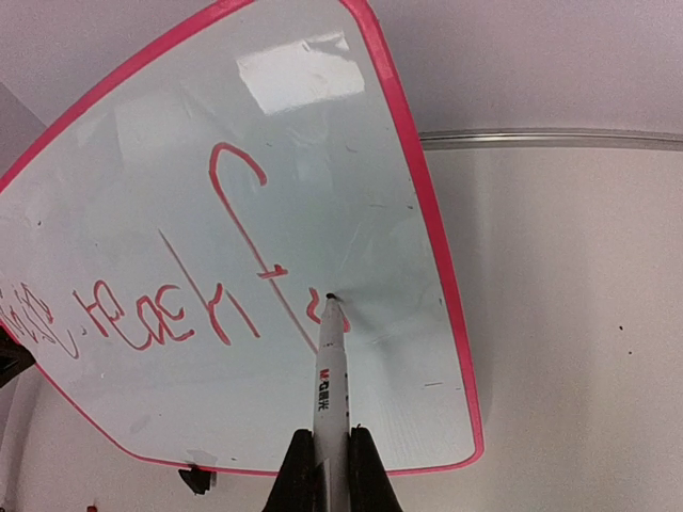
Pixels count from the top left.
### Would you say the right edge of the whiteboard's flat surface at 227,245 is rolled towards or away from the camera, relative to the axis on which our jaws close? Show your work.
Normal (right, down, forward): (-0.14, 0.55, -0.82)
Line between the fingertips: (1.00, -0.01, 0.02)
Result: Towards.

